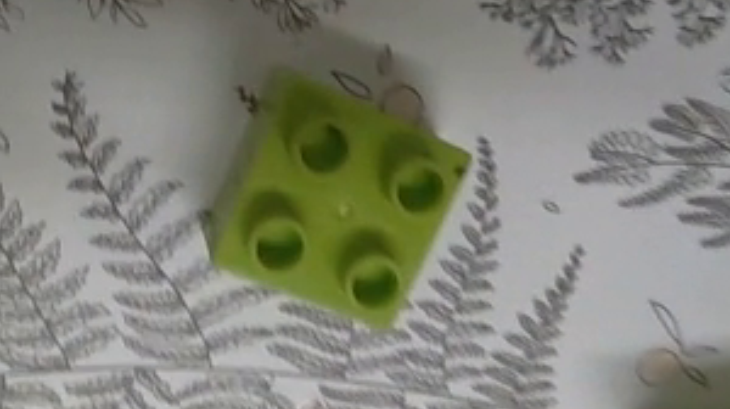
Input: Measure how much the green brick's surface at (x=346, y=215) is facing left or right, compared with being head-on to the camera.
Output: Right by 10 degrees
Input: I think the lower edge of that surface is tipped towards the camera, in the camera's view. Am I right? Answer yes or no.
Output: No
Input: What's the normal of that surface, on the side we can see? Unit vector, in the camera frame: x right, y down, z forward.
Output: x=0.19, y=0.22, z=-0.96
